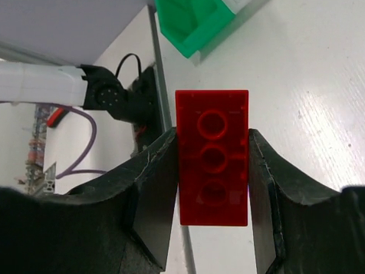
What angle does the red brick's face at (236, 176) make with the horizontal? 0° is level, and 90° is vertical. 45 deg
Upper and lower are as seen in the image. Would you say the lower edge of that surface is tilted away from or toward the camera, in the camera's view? away from the camera
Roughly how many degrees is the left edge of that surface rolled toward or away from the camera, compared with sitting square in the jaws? away from the camera by 3 deg
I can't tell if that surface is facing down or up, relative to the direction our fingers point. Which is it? up
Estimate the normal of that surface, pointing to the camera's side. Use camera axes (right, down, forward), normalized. x=-0.20, y=0.23, z=-0.95
